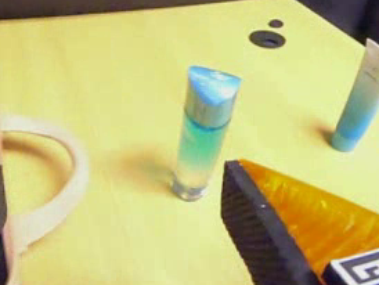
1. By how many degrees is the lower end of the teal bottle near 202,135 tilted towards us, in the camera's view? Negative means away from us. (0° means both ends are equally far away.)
-53
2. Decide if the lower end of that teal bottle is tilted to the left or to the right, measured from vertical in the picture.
Left.
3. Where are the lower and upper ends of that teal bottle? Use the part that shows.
186,200 and 216,68
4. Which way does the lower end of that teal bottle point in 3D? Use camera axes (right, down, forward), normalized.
x=-0.09, y=0.61, z=0.79
